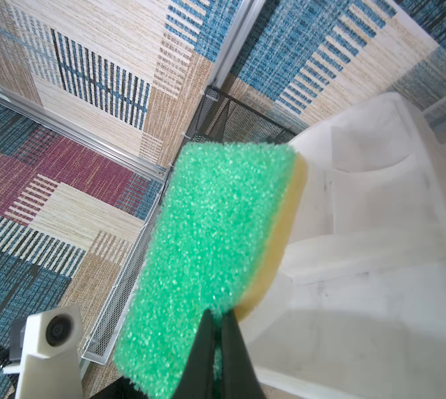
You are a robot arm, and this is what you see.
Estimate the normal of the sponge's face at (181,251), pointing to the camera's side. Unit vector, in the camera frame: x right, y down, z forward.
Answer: (-0.46, -0.36, -0.81)
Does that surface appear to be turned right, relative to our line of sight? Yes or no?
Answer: no
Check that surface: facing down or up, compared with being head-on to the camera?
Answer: up
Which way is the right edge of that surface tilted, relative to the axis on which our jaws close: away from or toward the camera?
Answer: toward the camera
